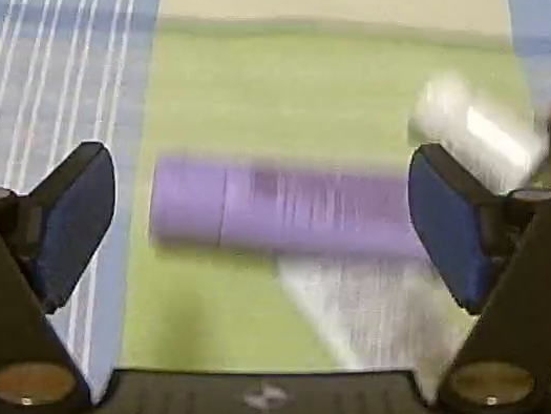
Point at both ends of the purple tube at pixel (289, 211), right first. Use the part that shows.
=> (429, 220) and (150, 197)
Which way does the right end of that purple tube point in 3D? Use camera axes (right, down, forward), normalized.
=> x=0.98, y=0.09, z=0.19
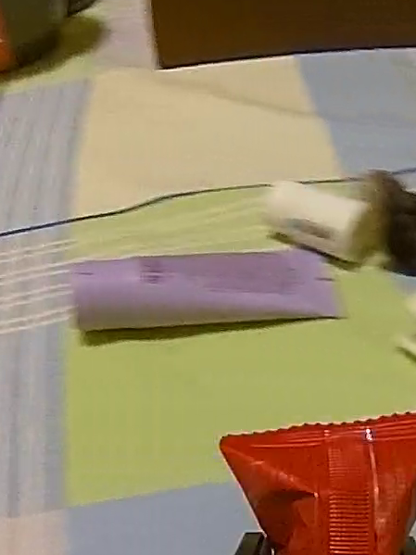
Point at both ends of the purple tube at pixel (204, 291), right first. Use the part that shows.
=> (338, 284) and (71, 301)
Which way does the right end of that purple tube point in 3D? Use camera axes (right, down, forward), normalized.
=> x=0.99, y=-0.05, z=0.15
